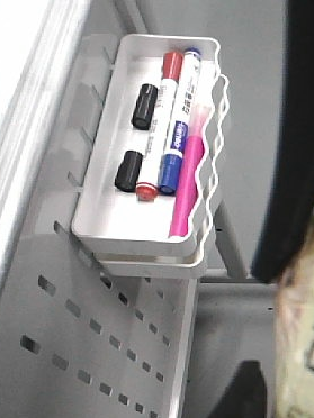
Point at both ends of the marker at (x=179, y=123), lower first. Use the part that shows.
(x=165, y=194) and (x=194, y=48)
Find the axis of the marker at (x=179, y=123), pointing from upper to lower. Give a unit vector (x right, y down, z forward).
[-0.18, 0.84, -0.51]
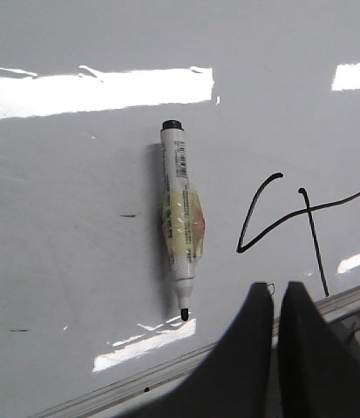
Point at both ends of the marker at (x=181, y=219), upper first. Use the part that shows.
(x=173, y=120) and (x=188, y=320)
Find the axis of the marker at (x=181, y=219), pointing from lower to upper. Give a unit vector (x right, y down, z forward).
[-0.08, -0.98, 0.19]
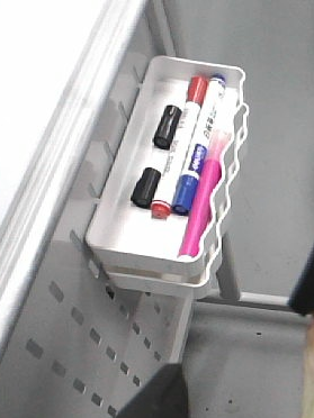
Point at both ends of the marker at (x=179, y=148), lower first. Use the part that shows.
(x=156, y=217) and (x=202, y=77)
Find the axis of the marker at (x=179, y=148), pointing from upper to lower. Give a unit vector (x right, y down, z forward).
[-0.28, 0.82, -0.51]
